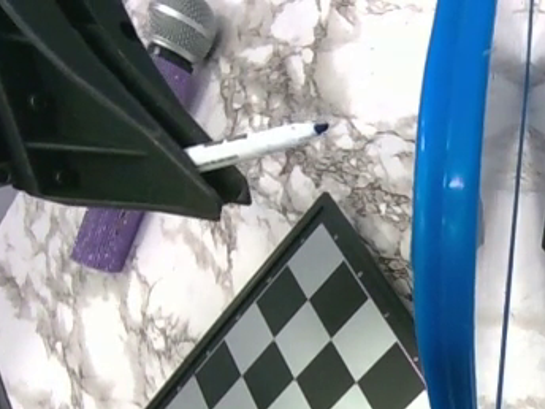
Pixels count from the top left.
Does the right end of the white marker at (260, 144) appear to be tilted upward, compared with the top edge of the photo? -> yes
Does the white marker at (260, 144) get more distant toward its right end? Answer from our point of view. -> no
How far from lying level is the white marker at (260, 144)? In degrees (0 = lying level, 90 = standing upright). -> 8 degrees
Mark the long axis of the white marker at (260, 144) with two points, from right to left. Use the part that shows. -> (327, 126) and (190, 162)
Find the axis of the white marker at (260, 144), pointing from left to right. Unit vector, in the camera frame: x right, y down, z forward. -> (0.77, -0.20, -0.60)
